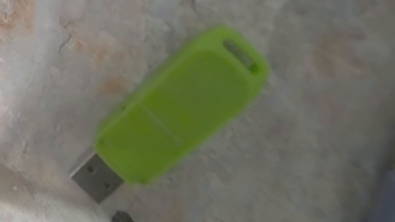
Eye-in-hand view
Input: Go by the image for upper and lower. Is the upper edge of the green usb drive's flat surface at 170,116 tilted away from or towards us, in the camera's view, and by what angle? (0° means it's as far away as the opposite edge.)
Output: towards us by 26 degrees
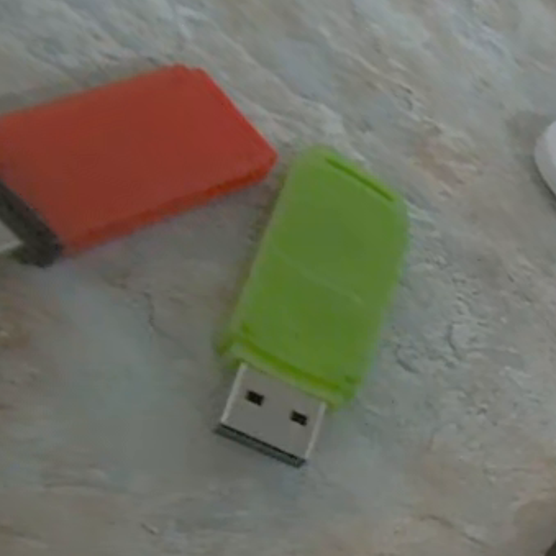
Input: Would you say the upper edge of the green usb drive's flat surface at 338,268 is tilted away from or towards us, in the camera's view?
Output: away from us
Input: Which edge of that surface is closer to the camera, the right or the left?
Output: the left edge
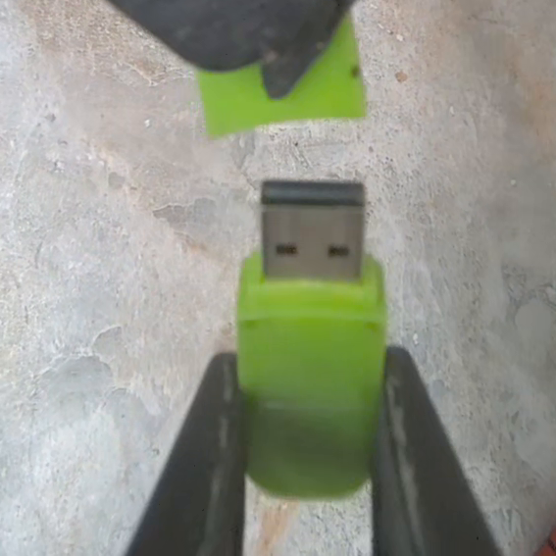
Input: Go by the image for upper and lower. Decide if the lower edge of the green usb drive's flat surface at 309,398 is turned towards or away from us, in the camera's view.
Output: away from us
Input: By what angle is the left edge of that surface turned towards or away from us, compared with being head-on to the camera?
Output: away from us by 2 degrees
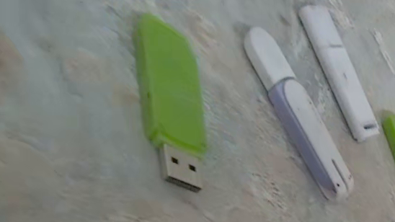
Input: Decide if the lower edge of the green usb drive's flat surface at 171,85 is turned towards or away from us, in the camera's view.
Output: towards us
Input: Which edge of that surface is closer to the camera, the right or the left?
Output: the left edge
